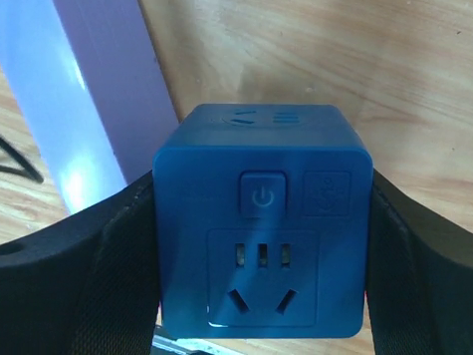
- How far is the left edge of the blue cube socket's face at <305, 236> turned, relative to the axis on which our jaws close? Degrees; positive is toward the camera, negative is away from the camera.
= 1
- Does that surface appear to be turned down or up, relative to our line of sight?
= down
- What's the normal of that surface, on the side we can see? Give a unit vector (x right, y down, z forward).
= x=-0.10, y=0.32, z=-0.94
